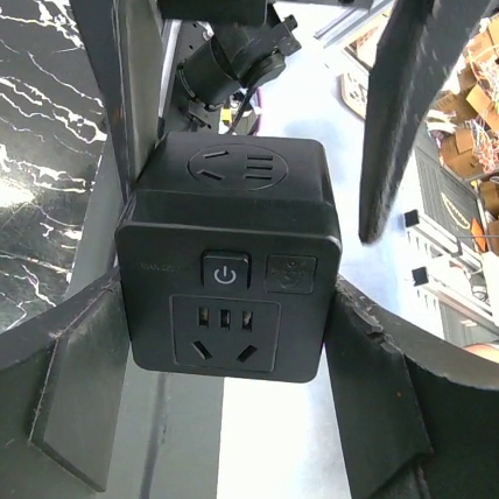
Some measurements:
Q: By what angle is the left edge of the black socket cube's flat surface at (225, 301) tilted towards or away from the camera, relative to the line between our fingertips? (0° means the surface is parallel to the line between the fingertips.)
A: 4° away from the camera
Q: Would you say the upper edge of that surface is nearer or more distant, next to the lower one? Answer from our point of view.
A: nearer
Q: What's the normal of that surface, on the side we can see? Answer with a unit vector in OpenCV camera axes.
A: x=-0.05, y=0.55, z=-0.83
